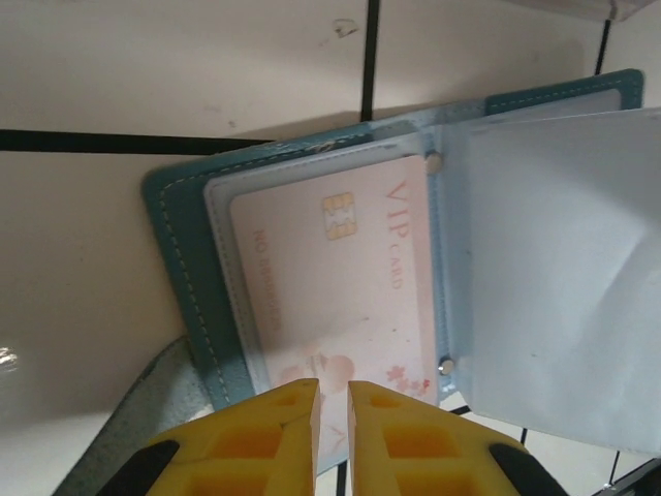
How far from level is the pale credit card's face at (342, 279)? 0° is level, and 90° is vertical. 2°.
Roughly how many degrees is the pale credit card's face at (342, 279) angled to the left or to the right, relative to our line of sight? 28° right.
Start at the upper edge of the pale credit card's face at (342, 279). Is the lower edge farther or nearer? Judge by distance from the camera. Farther.
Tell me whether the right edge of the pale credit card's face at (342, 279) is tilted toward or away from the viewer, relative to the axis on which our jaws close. Away.
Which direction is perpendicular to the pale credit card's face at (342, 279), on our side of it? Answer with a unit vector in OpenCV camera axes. x=0.43, y=0.23, z=-0.87
